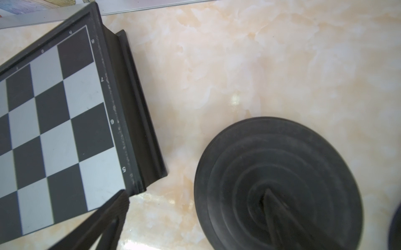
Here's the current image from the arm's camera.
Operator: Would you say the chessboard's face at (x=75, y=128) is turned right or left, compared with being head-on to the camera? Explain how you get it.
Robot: Normal (right, down, forward): x=-0.18, y=-0.03, z=-0.98
Result: left
